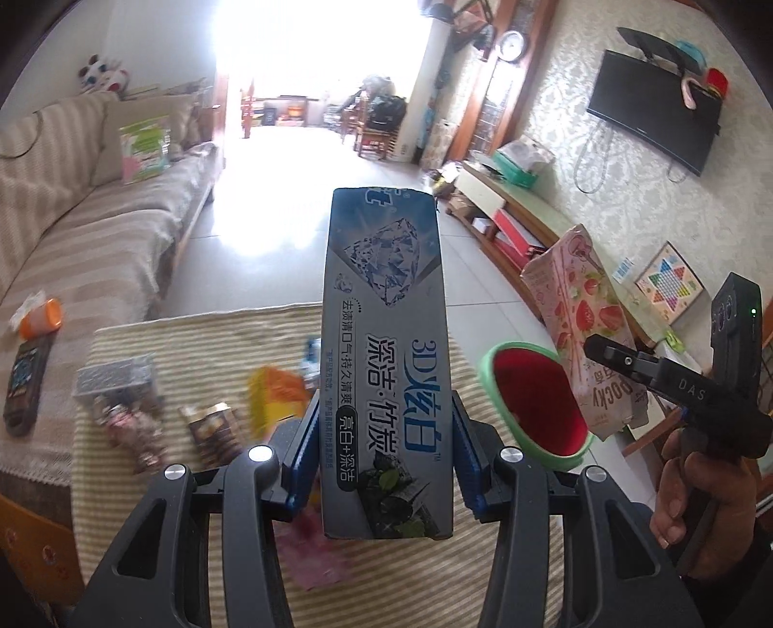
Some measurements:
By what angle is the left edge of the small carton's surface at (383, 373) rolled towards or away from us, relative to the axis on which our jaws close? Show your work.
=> Normal (right, down, forward): [0.05, -0.29, -0.95]
Line between the fingertips: [1.00, 0.01, 0.01]
Result: Towards by 2°
